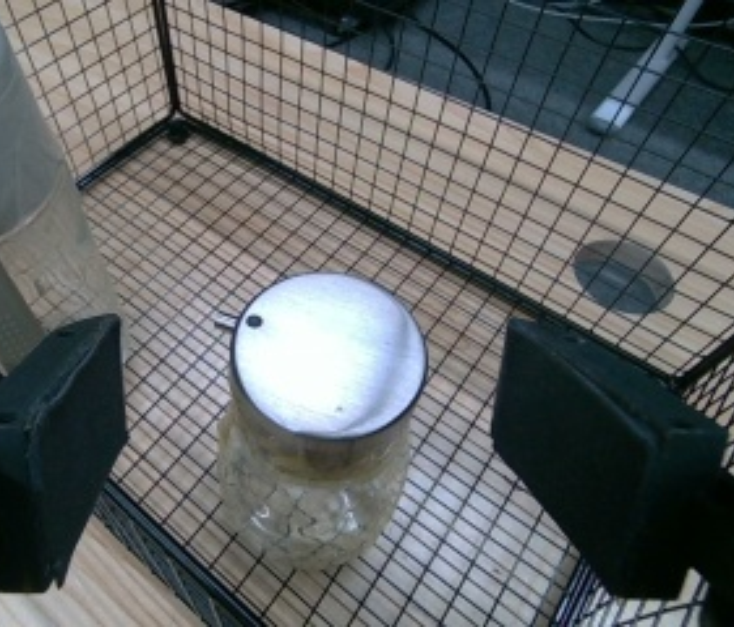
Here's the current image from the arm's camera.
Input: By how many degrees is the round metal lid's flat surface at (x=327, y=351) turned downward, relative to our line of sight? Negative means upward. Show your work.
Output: Normal (right, down, forward): [0.14, -0.57, -0.81]
Result: -31
